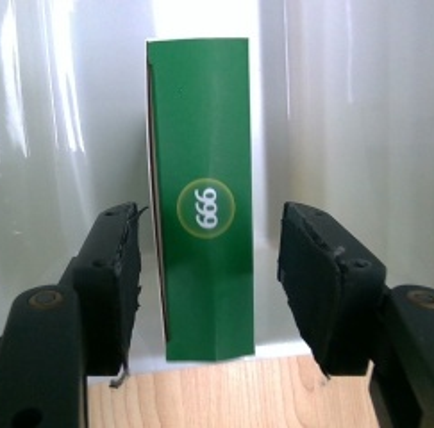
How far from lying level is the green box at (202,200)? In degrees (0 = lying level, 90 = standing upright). 3 deg.
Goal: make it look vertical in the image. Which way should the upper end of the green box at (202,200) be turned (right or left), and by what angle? Turn it right by 3 deg.
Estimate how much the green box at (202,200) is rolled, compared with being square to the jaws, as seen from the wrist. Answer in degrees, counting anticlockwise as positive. 4
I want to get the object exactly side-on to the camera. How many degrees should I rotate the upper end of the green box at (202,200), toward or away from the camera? Turn it away from the camera by 6 deg.
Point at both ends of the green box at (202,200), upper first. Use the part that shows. (193,38) and (211,359)
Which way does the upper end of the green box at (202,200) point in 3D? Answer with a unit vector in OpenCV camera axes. [-0.05, -0.99, -0.12]
